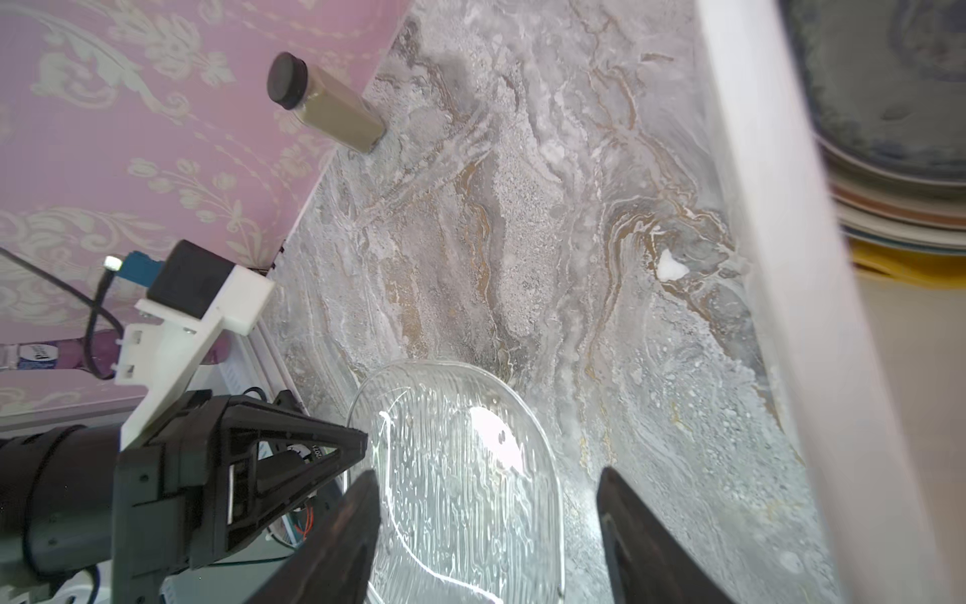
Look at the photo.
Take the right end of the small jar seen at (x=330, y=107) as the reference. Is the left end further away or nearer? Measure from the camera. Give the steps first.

Ends: left (x=270, y=67); right (x=379, y=141)
Axis, right to left (right, down, forward): [-0.50, -0.10, -0.86]
Result: Nearer

